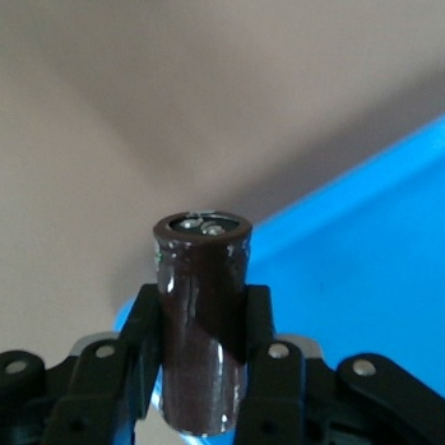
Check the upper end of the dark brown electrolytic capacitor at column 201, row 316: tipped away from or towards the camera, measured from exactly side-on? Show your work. Ends: upper column 199, row 212; lower column 203, row 435
Axis, lower to upper (right, down, forward): (-0.01, -0.95, -0.30)
Result: Towards the camera.
